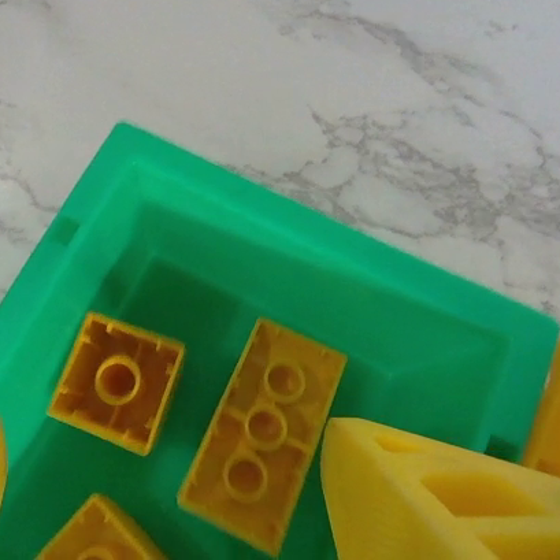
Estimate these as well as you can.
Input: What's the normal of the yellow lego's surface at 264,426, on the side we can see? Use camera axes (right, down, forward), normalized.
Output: x=0.11, y=-0.29, z=-0.95
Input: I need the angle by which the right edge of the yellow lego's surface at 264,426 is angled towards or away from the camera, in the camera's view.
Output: away by 5 deg
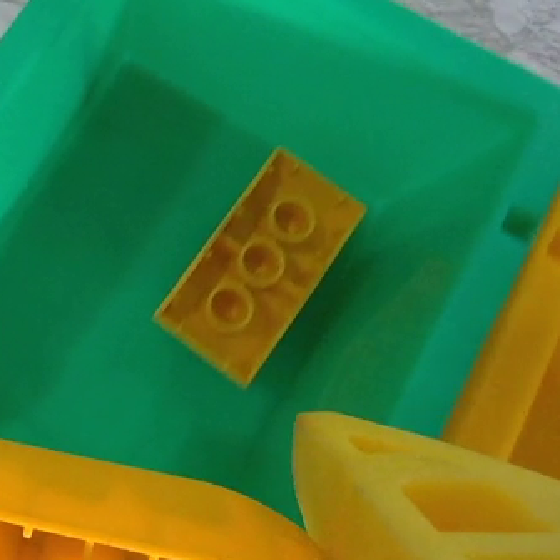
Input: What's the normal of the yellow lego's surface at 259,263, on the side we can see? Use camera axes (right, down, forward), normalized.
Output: x=0.28, y=-0.14, z=-0.95
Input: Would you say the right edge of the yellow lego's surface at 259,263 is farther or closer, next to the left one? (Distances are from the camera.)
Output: farther
